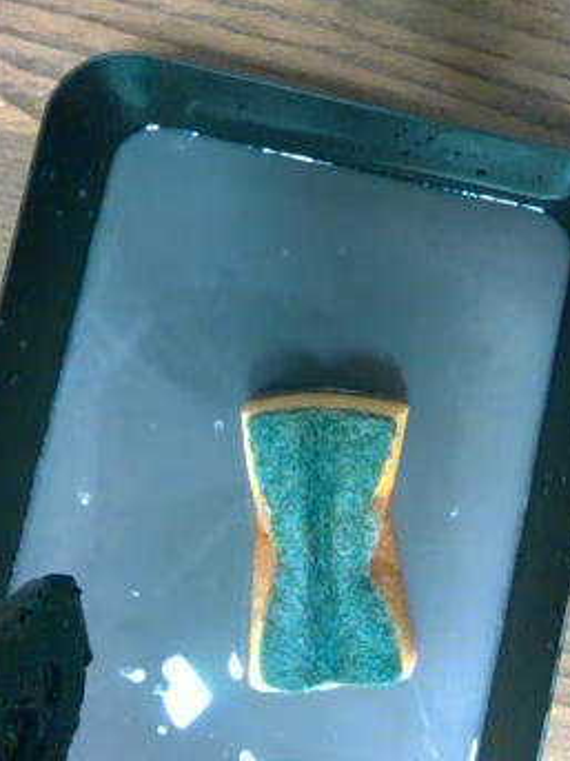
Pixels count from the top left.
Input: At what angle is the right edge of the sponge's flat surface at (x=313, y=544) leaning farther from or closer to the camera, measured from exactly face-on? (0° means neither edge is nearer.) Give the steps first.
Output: Normal (right, down, forward): [-0.09, -0.06, -0.99]
Result: 3° closer
